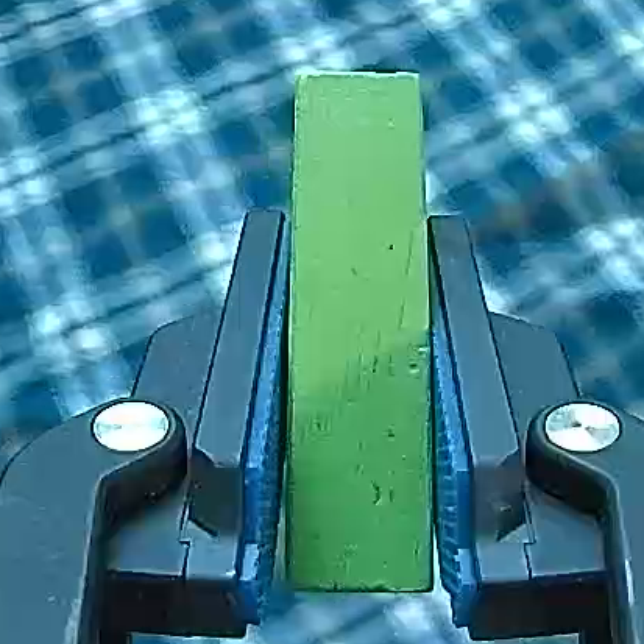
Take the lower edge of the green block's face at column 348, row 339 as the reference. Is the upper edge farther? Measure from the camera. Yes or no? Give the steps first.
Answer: Normal (right, down, forward): [-0.01, -0.26, -0.97]
Result: Yes
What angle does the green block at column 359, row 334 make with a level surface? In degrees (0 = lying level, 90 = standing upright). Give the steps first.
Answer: Ends: upper column 354, row 73; lower column 363, row 593
Axis, lower to upper (right, down, forward): [0.00, -0.97, 0.25]
Up: [0.05, -0.35, -0.94]
Result: 6°
